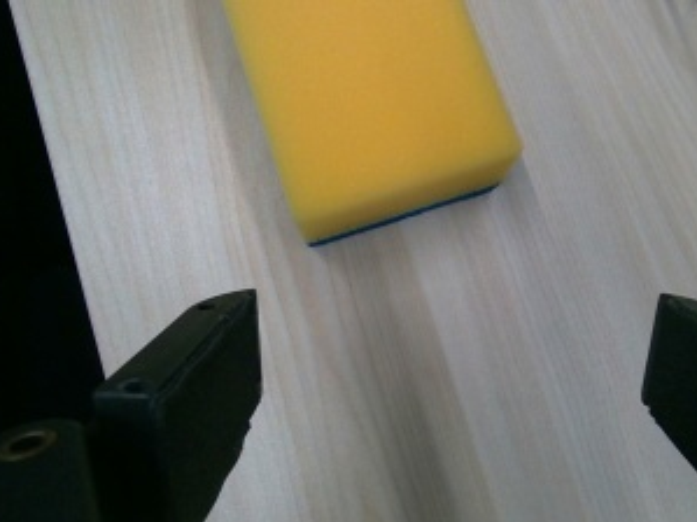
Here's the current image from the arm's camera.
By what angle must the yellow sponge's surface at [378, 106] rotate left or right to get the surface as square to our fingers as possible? Turn it left by 3 degrees
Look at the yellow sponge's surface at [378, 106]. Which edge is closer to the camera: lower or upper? Lower
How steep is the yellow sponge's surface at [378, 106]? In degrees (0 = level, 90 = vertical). 2 degrees
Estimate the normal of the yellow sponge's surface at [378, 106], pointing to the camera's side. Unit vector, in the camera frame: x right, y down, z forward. (-0.05, -0.14, -0.99)
